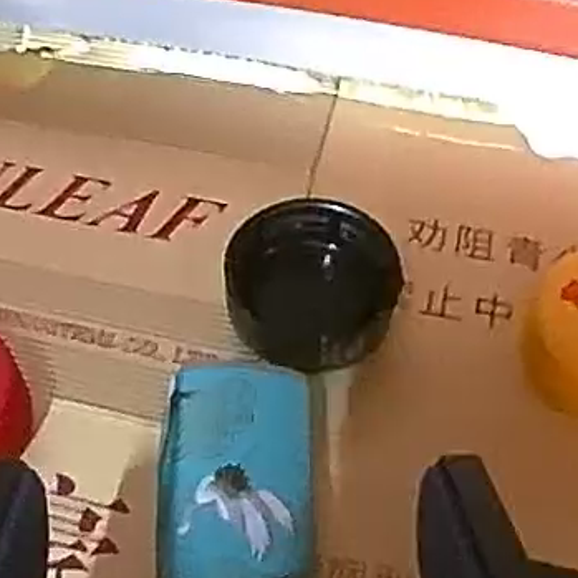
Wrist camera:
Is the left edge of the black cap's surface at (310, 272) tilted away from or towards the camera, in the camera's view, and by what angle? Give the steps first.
Normal (right, down, forward): (-0.04, -0.50, -0.87)
Result: 1° away
